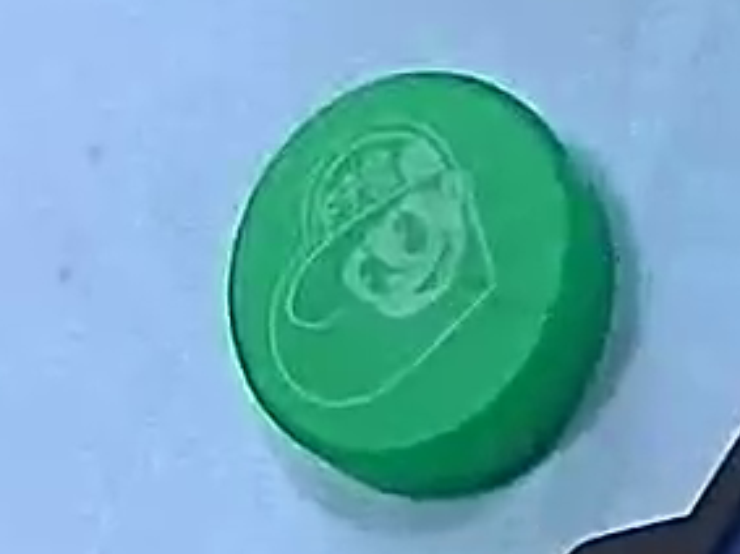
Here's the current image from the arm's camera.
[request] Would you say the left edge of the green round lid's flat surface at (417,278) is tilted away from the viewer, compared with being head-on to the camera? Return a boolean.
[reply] true
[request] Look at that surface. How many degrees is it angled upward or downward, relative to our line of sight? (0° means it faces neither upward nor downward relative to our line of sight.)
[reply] 18 degrees upward
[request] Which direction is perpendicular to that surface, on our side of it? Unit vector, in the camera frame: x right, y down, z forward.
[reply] [-0.40, -0.29, -0.87]
